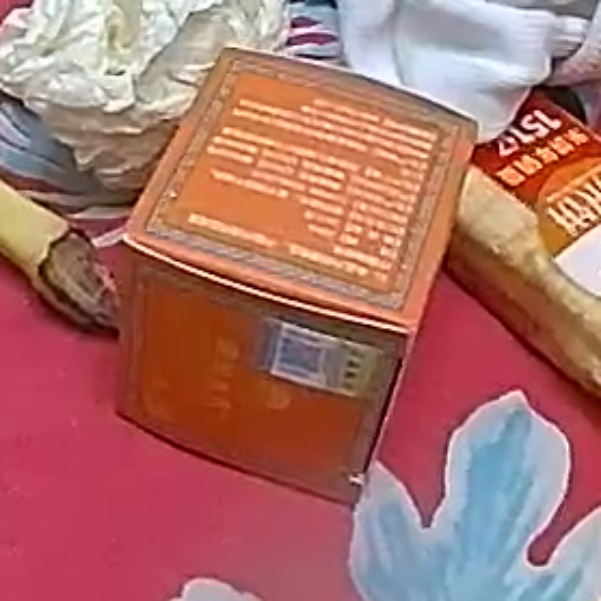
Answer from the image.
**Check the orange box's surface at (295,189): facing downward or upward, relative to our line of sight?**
up

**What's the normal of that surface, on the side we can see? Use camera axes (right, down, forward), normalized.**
[0.11, -0.62, -0.78]

